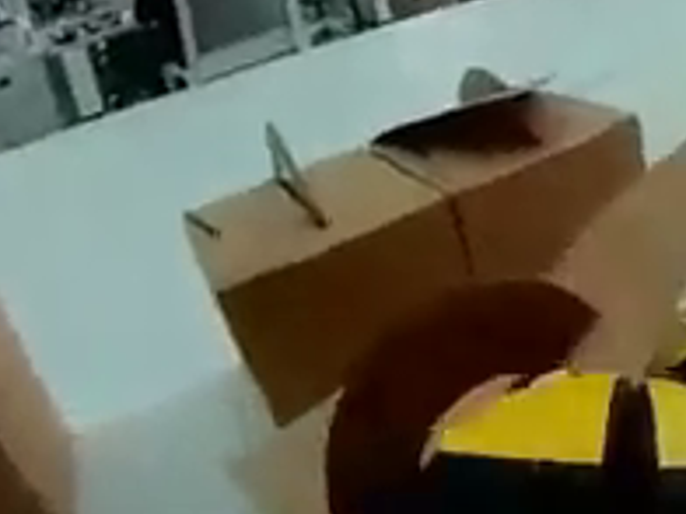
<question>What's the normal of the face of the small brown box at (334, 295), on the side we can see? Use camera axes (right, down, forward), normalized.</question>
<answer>[0.30, 0.31, -0.90]</answer>
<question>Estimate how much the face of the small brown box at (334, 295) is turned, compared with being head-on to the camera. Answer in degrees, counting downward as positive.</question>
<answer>22</answer>
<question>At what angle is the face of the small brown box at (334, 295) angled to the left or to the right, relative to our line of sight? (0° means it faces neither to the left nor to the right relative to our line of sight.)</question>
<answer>Right by 18°.</answer>
